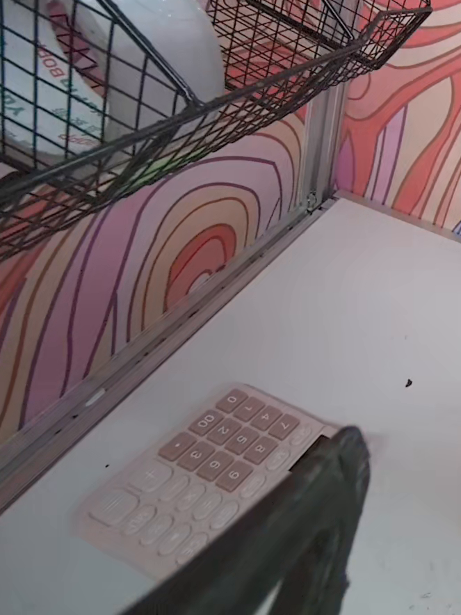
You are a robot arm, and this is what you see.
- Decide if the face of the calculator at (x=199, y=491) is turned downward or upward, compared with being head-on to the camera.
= Up
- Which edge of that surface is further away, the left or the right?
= Left
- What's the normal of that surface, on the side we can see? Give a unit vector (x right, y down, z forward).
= (-0.12, -0.75, -0.65)
